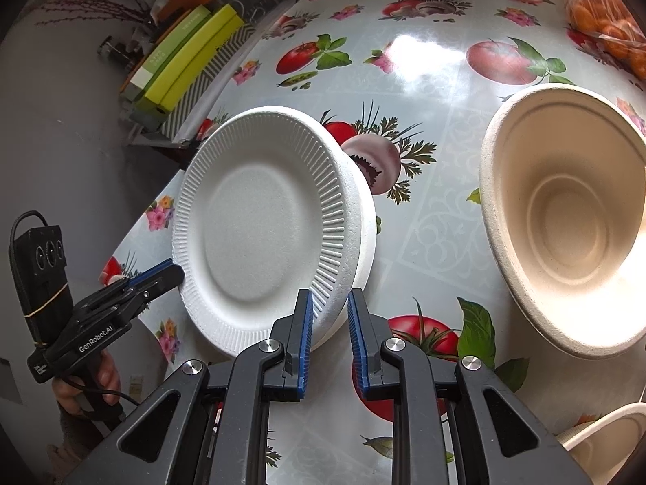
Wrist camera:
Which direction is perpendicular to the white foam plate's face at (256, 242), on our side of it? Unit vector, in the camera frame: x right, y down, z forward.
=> x=-0.46, y=-0.07, z=-0.88
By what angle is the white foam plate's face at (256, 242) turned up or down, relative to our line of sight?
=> 6 degrees up.
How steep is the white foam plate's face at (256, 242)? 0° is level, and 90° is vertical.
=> 11 degrees.
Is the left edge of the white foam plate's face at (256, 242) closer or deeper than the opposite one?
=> Deeper.
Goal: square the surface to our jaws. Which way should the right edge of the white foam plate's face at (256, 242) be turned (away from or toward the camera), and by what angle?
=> Turn it 27 degrees away from the camera.
